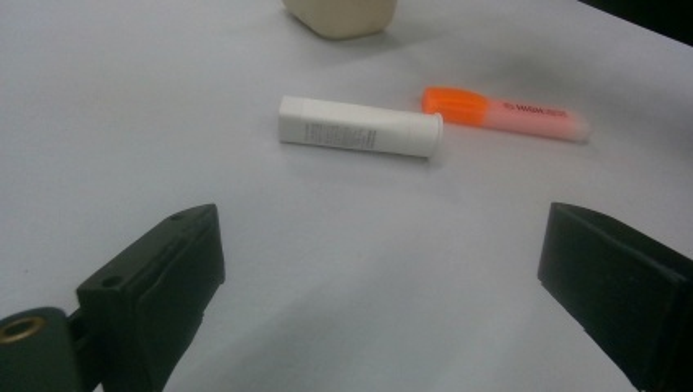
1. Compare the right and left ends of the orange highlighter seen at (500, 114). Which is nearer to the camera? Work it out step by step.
Ends: left (422, 101); right (590, 129)
Axis, right to left (right, down, forward): (-0.99, -0.14, -0.08)
Result: left
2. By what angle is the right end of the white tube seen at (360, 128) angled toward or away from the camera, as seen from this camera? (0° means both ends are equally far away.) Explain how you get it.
Ends: right (440, 138); left (279, 119)
Axis, left to right (right, down, forward): (0.99, 0.11, 0.06)
Result: away by 5 deg
